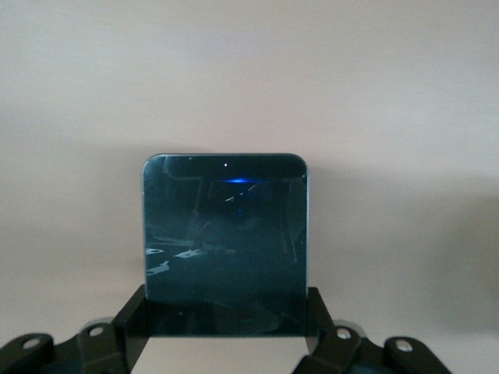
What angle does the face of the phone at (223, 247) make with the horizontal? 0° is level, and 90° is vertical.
12 degrees.
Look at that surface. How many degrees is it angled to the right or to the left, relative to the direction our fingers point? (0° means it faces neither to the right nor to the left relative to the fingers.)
1 degree left.
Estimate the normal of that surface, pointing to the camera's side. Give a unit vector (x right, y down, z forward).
(-0.01, 0.03, -1.00)
